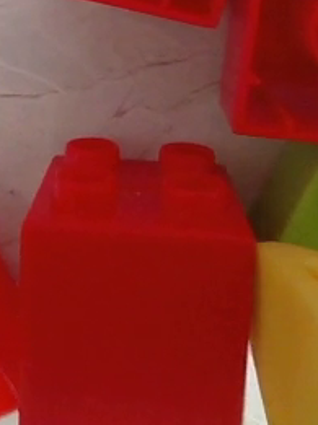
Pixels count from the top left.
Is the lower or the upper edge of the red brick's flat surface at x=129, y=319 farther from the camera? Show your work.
Normal (right, down, forward): (0.05, 0.39, -0.92)
Result: lower
